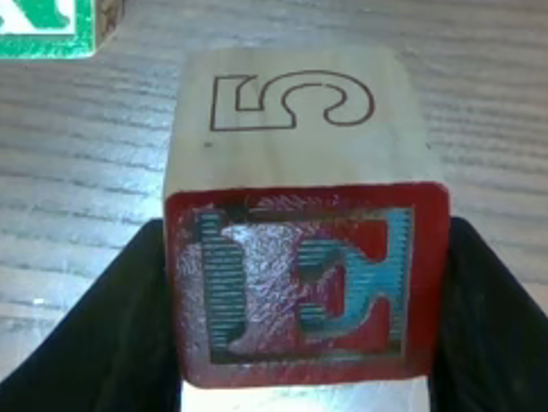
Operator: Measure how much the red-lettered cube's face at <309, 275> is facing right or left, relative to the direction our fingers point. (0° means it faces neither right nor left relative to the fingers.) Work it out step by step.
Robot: Normal (right, down, forward): (0.01, 0.59, -0.81)
Fingers: (0.02, -0.66, 0.75)
Result: Right by 2°.
